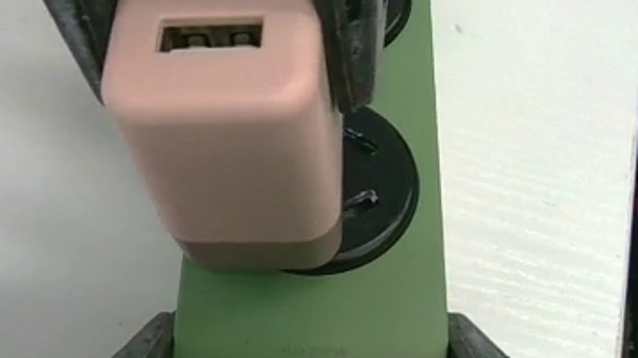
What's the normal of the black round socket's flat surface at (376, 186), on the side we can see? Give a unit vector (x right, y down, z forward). (0.00, -0.50, -0.86)
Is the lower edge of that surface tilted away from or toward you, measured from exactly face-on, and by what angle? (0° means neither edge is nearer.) Toward me by 30 degrees
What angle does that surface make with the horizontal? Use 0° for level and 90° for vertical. 3 degrees
